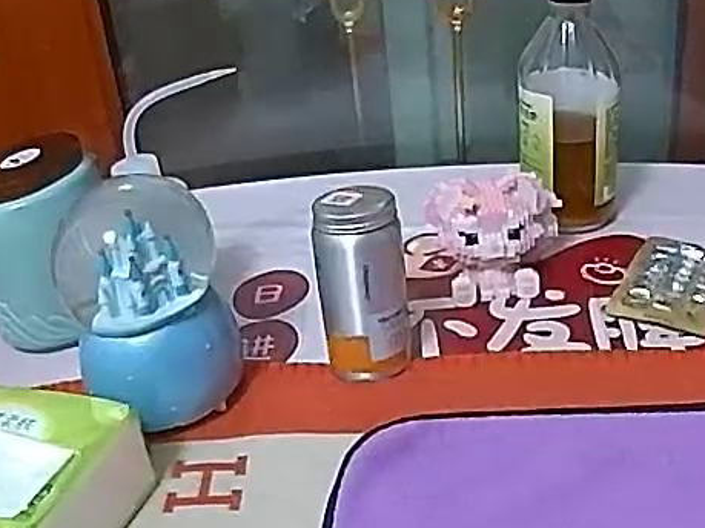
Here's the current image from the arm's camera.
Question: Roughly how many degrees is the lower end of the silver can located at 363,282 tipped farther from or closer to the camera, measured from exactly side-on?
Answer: farther from the camera by 22 degrees

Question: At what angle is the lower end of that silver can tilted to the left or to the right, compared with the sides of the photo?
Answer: to the right by 6 degrees

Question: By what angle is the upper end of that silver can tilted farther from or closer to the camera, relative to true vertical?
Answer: farther from the camera by 9 degrees

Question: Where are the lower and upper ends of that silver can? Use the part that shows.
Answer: 375,379 and 353,186

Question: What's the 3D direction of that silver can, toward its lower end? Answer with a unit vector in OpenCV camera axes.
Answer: x=0.11, y=0.93, z=0.35

